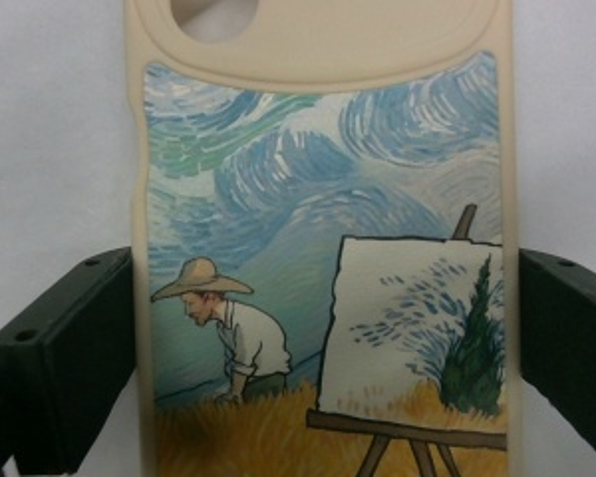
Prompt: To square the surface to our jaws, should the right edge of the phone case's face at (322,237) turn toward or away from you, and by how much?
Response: Turn it away from me by 1 degree

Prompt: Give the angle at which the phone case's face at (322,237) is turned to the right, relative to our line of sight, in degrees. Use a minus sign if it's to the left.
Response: 4

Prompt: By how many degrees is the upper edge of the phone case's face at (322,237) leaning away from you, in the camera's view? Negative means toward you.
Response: 2

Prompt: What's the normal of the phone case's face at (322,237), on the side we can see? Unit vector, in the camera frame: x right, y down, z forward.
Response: [0.01, -0.03, -1.00]

